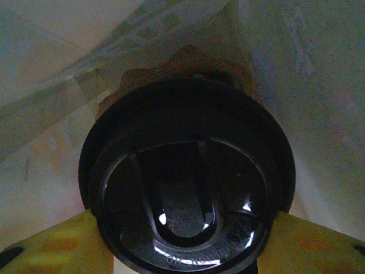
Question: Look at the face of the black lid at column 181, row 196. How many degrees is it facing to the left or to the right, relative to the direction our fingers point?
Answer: 0 degrees

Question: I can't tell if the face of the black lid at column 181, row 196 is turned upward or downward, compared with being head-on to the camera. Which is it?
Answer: downward

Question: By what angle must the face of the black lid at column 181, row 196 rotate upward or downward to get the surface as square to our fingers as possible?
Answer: turn it 7 degrees downward

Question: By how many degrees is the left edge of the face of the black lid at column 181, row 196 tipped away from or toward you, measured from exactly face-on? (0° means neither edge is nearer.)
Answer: 2 degrees away from me

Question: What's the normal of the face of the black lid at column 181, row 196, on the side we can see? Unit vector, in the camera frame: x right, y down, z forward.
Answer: (-0.02, 0.31, -0.95)

